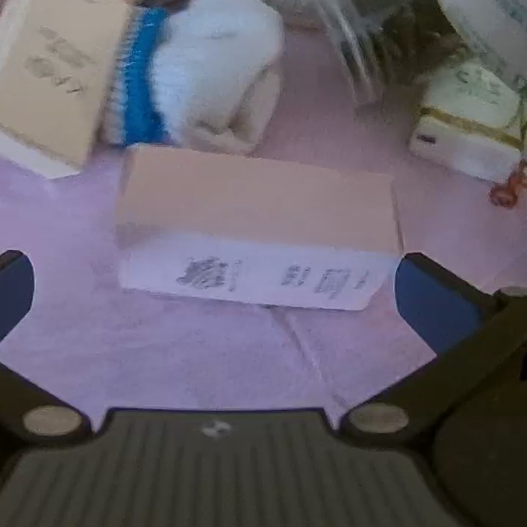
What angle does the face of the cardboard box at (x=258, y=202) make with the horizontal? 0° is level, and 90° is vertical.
1°.
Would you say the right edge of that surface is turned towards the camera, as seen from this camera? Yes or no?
No.
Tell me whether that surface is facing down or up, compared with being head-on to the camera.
Up.
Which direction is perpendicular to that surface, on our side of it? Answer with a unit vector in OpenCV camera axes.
[0.18, -0.44, -0.88]
